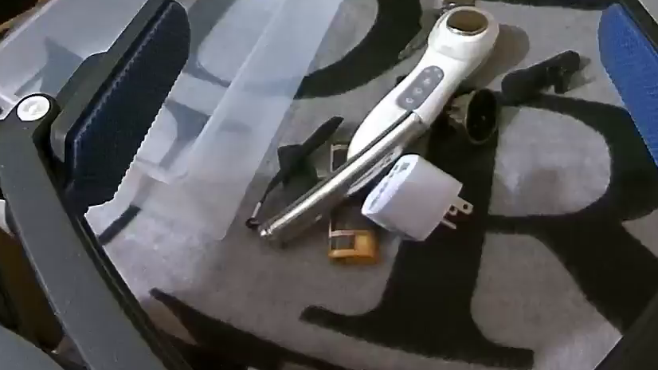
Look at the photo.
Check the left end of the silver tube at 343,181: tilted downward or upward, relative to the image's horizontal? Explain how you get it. Ends: left 265,242; right 417,115
Result: Down
